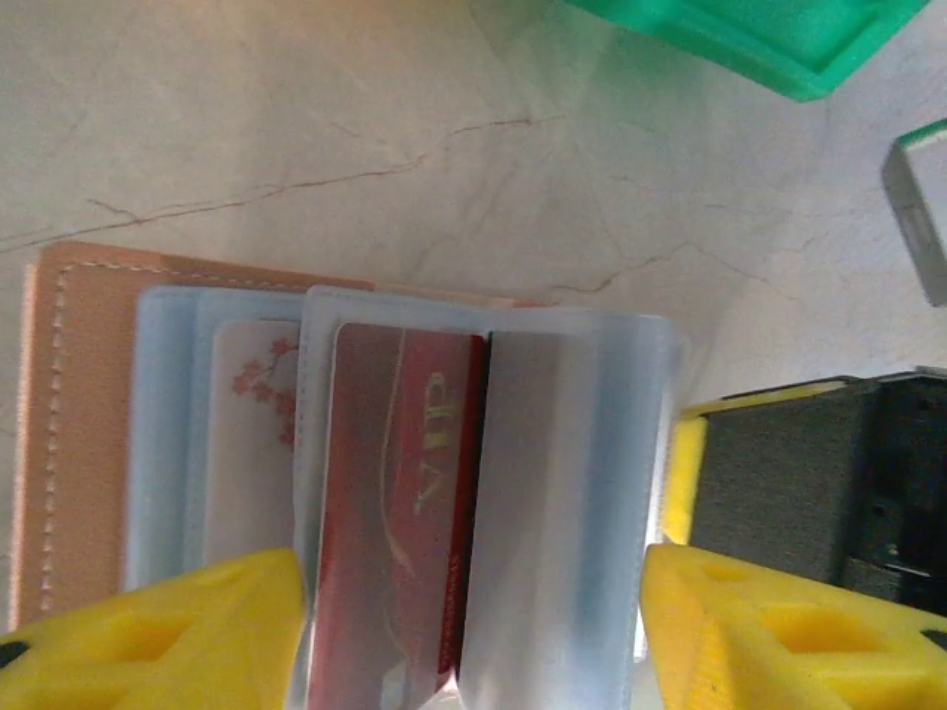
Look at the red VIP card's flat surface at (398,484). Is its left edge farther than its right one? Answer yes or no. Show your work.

Normal (right, down, forward): x=0.68, y=0.10, z=-0.72
Result: no

